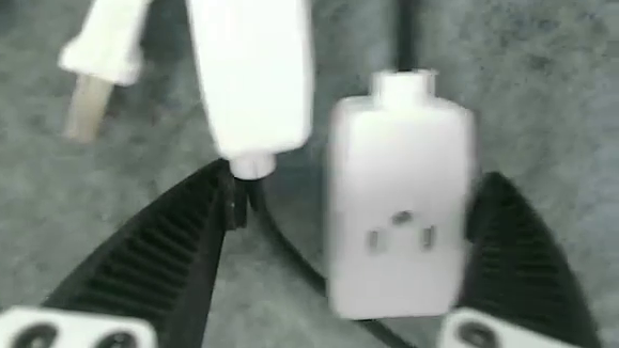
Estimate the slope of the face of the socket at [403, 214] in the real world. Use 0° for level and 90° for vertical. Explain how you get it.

Normal (right, down, forward): x=0.11, y=0.36, z=-0.93
Up: x=0.11, y=0.37, z=-0.92
Result: 1°.

